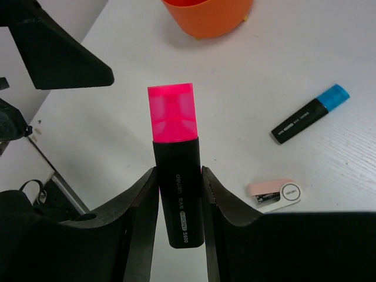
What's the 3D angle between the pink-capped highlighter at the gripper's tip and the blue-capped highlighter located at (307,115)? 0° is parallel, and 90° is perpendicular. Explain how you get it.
Ends: upper (169,85); lower (187,248)
Axis, lower to upper (right, down, forward): x=-0.10, y=-0.98, z=-0.20
Other ends: right (345,90); left (275,137)
Other axis, left to right: x=0.78, y=-0.58, z=-0.24
Result: 57°
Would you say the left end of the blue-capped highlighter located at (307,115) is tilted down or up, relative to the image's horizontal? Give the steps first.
Ends: left (275,137); right (345,90)
Result: down
